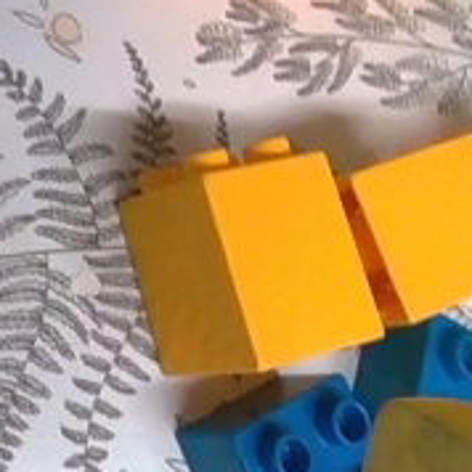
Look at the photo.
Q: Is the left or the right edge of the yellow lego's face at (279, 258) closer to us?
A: Left.
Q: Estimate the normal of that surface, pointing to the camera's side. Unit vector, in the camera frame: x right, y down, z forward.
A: [0.58, -0.18, -0.79]
